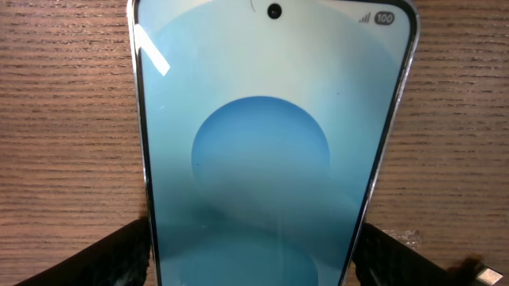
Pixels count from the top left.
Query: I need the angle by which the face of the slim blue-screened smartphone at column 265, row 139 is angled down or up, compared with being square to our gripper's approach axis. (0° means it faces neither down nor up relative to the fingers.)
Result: up by 5 degrees
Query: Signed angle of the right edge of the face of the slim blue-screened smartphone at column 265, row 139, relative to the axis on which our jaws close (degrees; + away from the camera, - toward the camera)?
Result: 2
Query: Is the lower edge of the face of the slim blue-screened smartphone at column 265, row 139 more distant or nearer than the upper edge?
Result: more distant
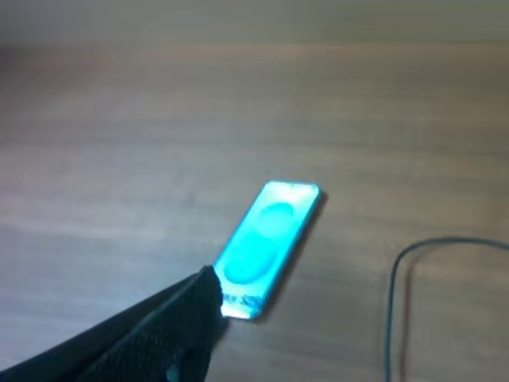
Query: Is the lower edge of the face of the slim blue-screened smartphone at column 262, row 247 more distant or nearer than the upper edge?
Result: nearer
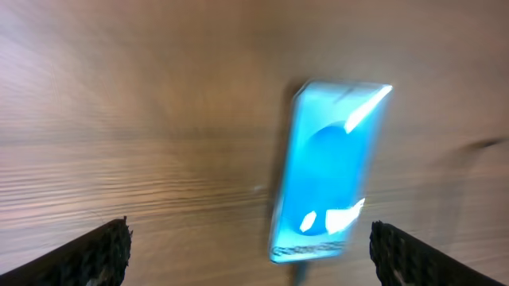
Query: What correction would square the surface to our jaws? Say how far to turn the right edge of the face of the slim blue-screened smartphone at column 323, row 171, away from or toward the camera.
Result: turn it toward the camera by 17 degrees
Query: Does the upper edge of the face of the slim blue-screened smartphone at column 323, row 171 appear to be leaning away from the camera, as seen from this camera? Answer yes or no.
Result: no
